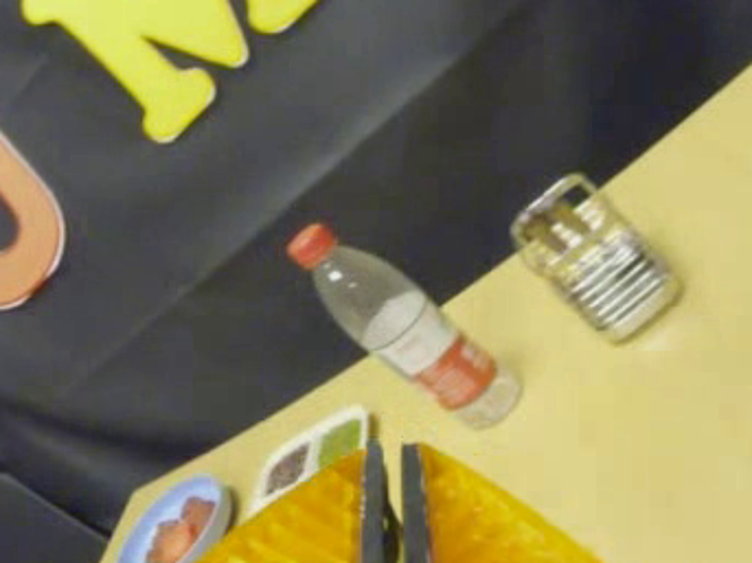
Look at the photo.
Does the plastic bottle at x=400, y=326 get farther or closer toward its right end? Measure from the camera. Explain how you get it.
Ends: right x=509, y=412; left x=295, y=235
Axis, left to right (right, down, forward): (0.69, 0.69, 0.24)
Result: farther

